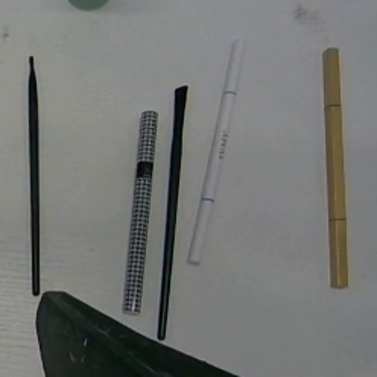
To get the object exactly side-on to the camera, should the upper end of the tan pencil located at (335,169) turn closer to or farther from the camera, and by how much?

turn it closer to the camera by 23 degrees

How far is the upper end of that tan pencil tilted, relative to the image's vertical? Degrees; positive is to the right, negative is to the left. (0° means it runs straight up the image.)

-2

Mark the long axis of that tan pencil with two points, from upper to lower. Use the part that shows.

(331,48) and (339,287)

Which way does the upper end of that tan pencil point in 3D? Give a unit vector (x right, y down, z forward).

(0.01, -0.93, 0.36)

